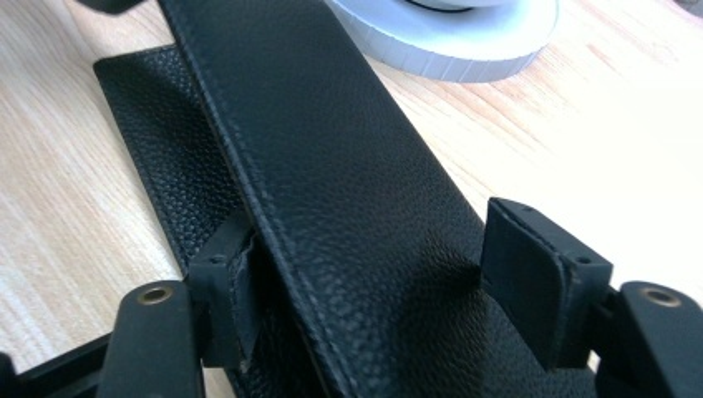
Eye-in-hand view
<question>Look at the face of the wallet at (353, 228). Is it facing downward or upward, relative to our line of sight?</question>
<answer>Up.</answer>
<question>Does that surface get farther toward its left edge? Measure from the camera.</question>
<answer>Nope.</answer>
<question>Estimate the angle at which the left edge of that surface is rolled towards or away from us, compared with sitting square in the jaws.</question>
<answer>Towards by 26°.</answer>
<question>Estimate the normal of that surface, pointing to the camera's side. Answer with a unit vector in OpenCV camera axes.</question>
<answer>(0.45, -0.52, -0.73)</answer>
